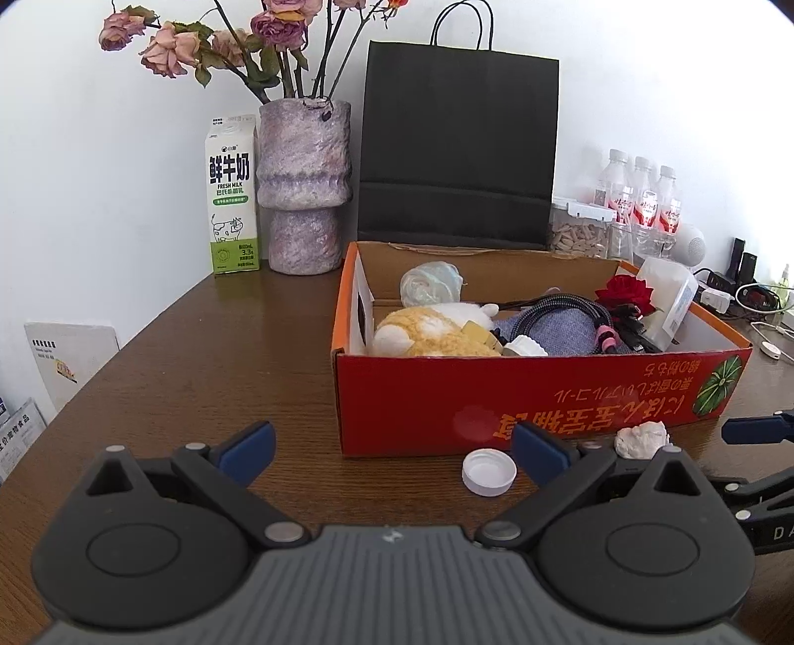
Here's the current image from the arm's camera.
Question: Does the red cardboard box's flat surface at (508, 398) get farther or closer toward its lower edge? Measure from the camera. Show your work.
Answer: Normal (right, down, forward): [0.06, 0.48, -0.87]
Result: Farther.

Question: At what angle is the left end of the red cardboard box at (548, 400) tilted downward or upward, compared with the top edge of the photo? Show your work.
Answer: Ends: left (334, 412); right (753, 370)
Result: 6° down.

